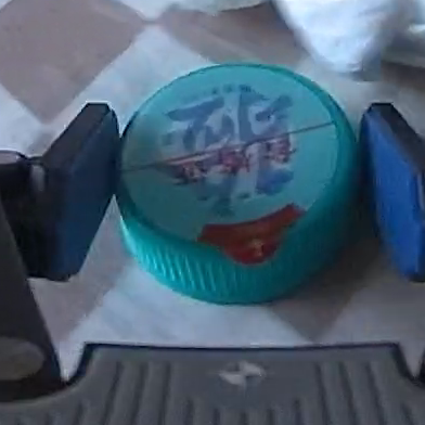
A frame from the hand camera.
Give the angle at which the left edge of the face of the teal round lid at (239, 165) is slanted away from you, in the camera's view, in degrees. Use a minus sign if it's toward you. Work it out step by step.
Normal (right, down, forward): x=-0.11, y=-0.44, z=-0.89
Result: 5
